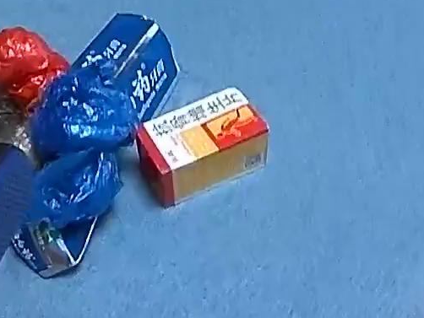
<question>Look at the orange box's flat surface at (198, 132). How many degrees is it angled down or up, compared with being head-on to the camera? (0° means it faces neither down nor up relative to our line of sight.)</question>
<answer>up by 38°</answer>
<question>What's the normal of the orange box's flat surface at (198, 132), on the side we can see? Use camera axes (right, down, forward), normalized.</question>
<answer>x=0.00, y=-0.57, z=-0.82</answer>
